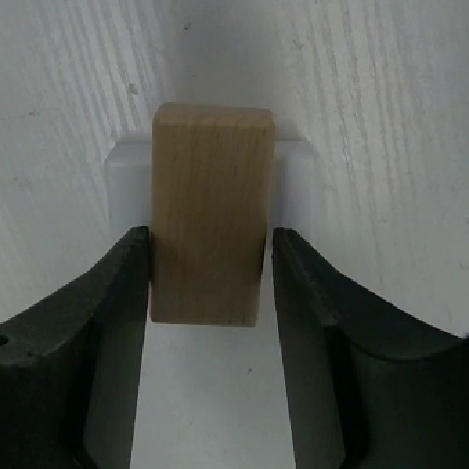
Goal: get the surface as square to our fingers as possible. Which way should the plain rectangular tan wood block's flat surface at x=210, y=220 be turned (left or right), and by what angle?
turn it 1° right
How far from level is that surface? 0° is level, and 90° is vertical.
1°
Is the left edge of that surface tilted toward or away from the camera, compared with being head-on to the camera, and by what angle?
3° away
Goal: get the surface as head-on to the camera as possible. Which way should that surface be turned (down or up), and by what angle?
turn it 23° up
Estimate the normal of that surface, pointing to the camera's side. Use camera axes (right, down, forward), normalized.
x=0.00, y=0.42, z=-0.91
